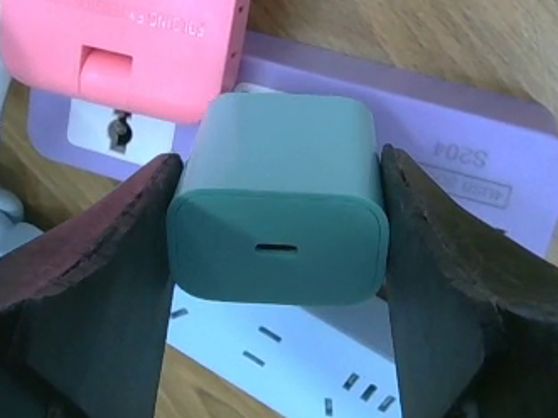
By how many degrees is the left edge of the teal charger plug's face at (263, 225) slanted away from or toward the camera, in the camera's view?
Away from the camera by 5°
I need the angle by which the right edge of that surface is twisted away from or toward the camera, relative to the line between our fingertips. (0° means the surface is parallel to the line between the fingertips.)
Toward the camera by 1°
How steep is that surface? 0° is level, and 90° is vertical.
13°
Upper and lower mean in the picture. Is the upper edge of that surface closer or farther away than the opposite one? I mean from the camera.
Closer
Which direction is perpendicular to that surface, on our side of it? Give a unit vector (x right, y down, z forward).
(-0.05, 0.52, -0.85)
